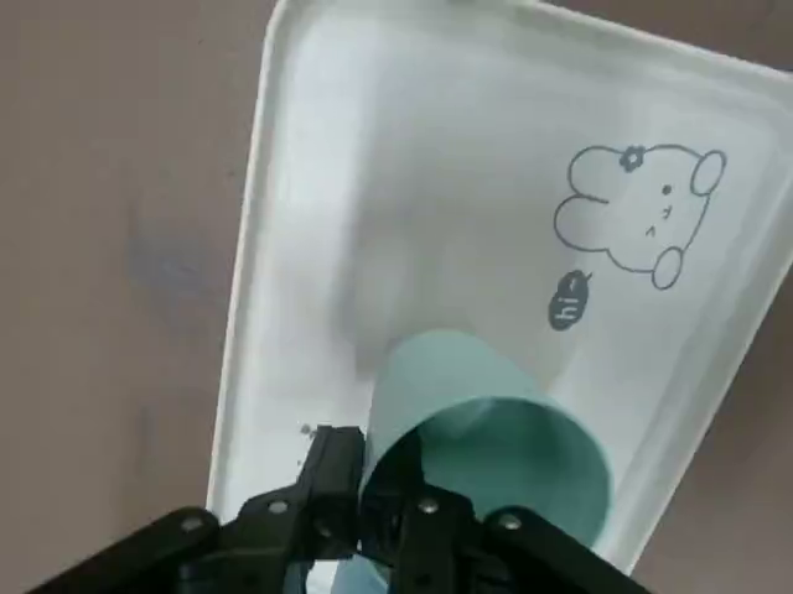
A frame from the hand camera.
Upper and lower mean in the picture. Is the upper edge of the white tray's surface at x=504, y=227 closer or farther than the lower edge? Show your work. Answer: Normal (right, down, forward): (0.03, 0.32, -0.95)
Result: closer
